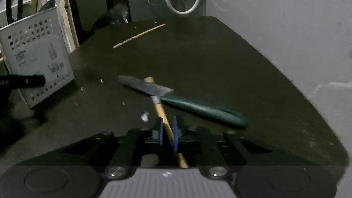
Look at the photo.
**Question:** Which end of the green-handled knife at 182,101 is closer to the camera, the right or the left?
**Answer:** the right end

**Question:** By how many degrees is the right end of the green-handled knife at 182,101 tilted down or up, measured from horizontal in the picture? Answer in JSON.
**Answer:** {"direction": "down", "degrees": 20}

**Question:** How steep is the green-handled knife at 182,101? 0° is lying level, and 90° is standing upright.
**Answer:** 1 degree

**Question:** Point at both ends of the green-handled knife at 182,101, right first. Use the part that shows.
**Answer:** 246,124 and 118,76

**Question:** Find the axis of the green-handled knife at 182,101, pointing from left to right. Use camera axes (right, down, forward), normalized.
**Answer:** x=0.80, y=0.30, z=-0.52

